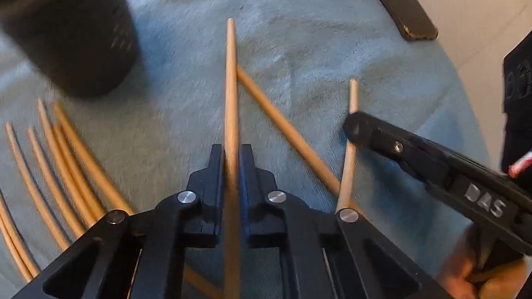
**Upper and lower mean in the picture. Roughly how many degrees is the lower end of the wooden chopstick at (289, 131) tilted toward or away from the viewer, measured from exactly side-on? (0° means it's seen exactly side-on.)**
toward by 1°

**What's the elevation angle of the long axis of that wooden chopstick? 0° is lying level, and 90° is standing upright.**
2°

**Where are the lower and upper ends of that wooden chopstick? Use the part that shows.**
(341, 194) and (235, 69)

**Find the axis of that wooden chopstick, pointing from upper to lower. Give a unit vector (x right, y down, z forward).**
x=0.63, y=0.77, z=-0.02

